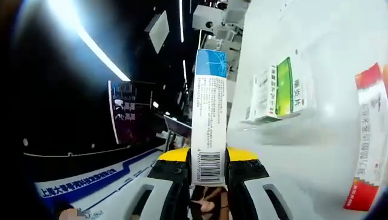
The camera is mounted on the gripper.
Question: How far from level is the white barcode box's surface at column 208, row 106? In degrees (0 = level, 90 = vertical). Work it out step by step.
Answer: Normal (right, down, forward): [0.00, -0.14, -0.99]
Up: [-0.97, -0.25, 0.03]
Result: 89°

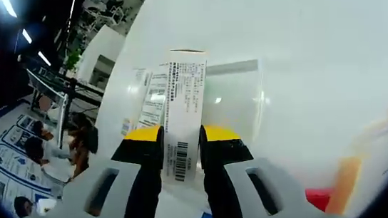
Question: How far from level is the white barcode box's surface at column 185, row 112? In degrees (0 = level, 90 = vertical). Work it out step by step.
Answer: Normal (right, down, forward): [0.00, 0.21, -0.98]
Up: [-0.61, -0.22, -0.76]
Result: 46°

